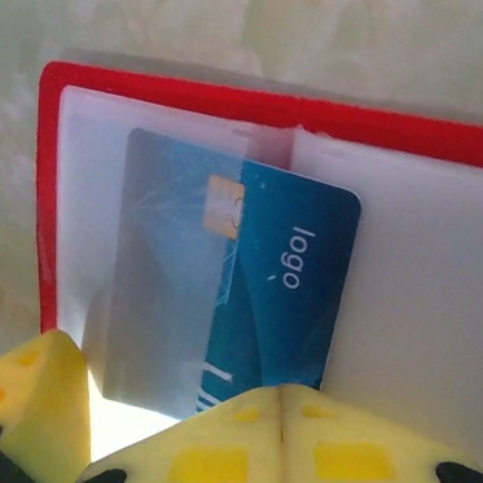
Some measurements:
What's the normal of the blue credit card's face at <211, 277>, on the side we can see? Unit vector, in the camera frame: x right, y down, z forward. (-0.60, 0.16, -0.78)
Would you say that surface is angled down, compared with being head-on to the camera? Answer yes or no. Yes.
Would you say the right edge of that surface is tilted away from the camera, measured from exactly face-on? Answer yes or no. No.
